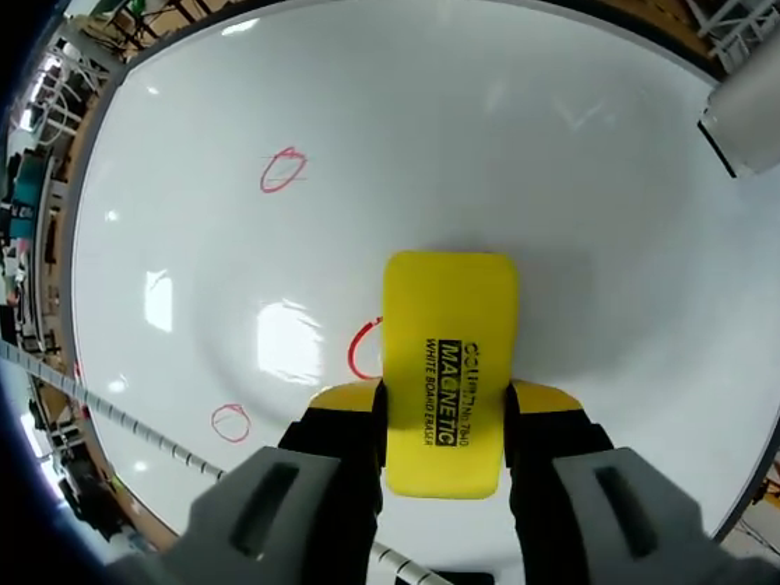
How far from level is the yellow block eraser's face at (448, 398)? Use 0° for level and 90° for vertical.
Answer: 2°.
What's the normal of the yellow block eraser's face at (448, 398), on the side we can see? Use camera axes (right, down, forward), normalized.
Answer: [-0.21, 0.07, -0.97]
